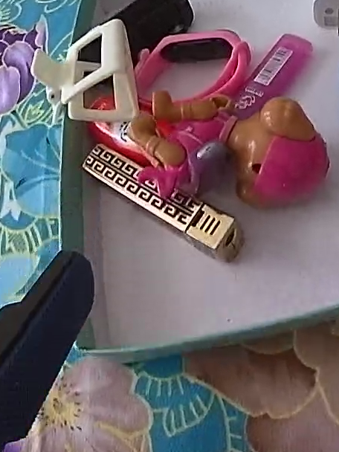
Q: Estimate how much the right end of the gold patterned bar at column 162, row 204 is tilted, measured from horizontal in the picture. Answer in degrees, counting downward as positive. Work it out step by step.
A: Ends: right column 241, row 249; left column 86, row 156
Result: 31
